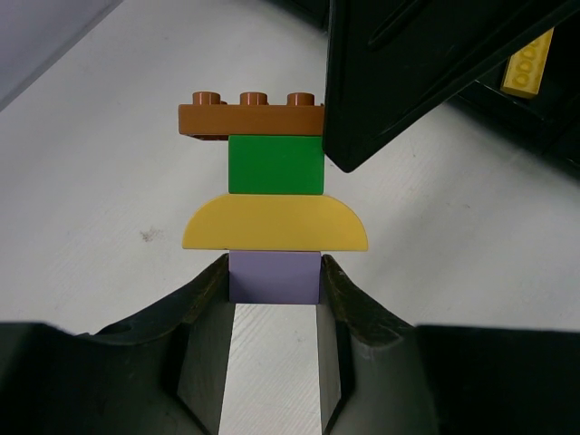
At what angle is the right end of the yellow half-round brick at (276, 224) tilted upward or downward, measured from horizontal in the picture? 0 degrees
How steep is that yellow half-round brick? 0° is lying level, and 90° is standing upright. 7 degrees
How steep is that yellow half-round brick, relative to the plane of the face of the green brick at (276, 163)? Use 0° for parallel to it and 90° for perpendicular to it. 1 degree
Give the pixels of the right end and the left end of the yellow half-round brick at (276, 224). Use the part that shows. (368, 225) and (182, 224)
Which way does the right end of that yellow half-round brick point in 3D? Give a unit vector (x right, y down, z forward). [1.00, 0.00, 0.02]
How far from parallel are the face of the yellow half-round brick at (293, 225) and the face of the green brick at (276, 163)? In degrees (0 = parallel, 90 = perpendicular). 4 degrees
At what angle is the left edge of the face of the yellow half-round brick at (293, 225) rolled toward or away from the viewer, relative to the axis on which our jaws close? 2 degrees toward the viewer
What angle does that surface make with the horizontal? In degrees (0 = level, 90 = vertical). 26 degrees
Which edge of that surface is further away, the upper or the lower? the lower edge
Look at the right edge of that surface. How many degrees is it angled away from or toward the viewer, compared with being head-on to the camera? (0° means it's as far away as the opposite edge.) 3 degrees away from the viewer
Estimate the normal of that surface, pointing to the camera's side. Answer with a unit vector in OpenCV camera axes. [0.04, 0.14, -0.99]
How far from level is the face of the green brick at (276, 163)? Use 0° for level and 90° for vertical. 22 degrees
